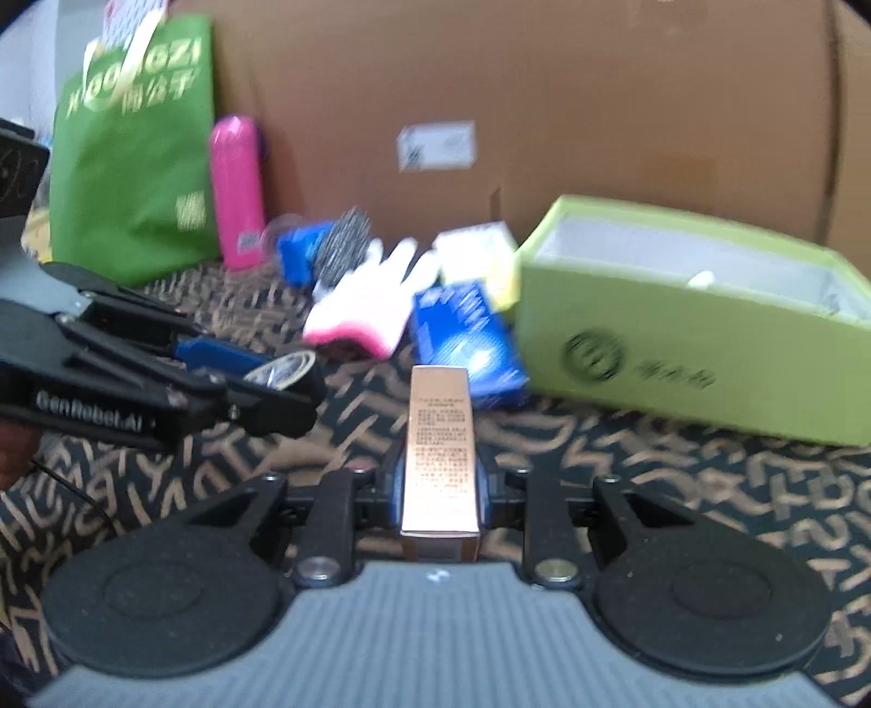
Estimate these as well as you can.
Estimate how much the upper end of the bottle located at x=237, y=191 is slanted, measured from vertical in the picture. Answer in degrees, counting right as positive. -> -6
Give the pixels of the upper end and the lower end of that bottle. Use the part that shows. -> x=232, y=115 and x=247, y=268
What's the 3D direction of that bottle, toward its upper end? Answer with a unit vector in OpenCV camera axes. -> x=-0.03, y=-0.90, z=-0.44
